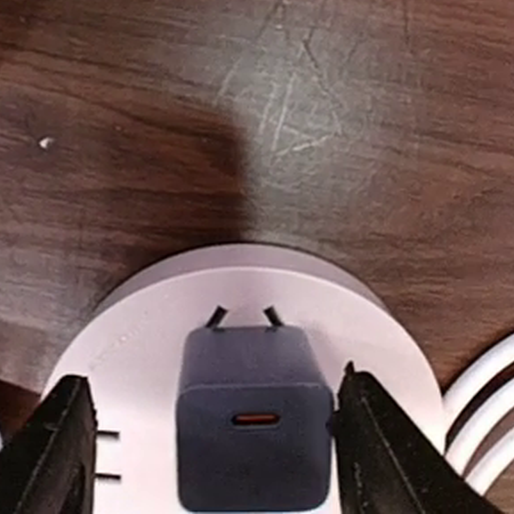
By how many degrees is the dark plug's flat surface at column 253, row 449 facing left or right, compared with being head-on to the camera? right by 3°
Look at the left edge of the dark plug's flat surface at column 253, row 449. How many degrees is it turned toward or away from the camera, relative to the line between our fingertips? away by 1°
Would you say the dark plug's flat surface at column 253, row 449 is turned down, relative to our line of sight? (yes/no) yes
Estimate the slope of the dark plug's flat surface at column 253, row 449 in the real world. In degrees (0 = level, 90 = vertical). 2°
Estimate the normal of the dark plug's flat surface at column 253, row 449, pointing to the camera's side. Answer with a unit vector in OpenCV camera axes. (0.05, 0.16, -0.99)
